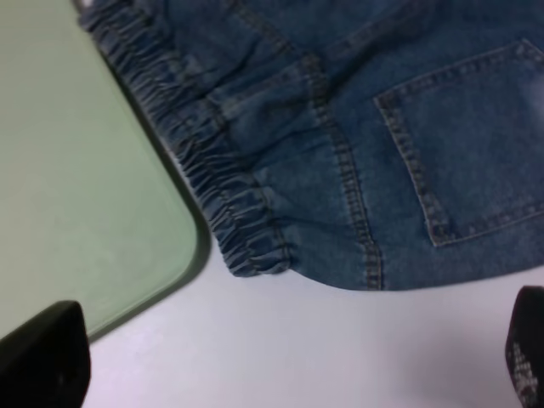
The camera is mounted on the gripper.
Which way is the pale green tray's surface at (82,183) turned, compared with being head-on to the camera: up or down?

Up.

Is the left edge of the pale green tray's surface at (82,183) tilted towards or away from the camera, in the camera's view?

Away from the camera.

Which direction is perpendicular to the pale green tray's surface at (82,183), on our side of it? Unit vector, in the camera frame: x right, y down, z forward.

x=-0.13, y=-0.25, z=-0.96

